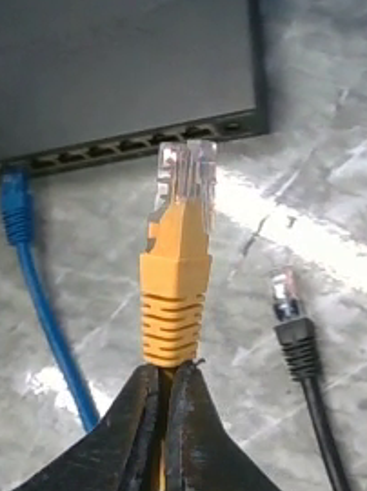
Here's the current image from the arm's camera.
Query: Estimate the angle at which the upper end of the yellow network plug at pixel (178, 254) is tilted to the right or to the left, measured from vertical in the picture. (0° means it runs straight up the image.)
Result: Right by 6°.
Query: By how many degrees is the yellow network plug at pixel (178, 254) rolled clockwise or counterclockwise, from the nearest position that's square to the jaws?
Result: CW by 8°.
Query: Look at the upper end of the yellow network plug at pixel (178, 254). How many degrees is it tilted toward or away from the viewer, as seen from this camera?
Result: Toward by 6°.
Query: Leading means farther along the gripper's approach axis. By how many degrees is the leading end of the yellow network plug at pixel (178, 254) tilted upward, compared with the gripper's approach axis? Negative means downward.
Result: 49
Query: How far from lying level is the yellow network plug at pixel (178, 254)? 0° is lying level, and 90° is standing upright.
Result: 17°.
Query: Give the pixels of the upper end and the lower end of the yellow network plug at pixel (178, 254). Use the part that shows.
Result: (189, 138) and (166, 368)
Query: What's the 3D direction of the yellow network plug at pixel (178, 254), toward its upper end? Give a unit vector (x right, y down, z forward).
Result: [0.10, -0.99, -0.09]
